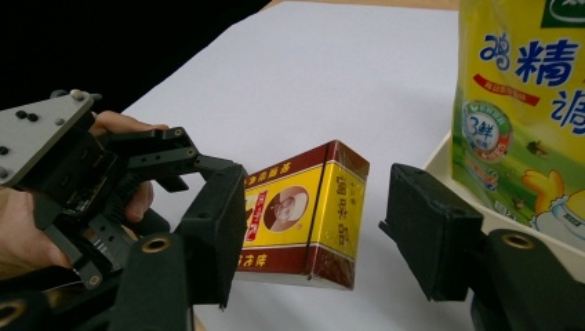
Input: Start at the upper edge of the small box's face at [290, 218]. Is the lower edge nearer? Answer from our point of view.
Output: yes
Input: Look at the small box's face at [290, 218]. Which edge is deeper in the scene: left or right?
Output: the left edge
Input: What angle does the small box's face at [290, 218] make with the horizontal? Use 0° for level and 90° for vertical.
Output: 26°
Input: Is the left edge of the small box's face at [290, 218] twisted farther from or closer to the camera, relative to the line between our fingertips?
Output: farther from the camera
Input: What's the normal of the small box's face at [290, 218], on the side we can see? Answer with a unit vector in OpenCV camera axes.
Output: (-0.70, -0.47, -0.53)
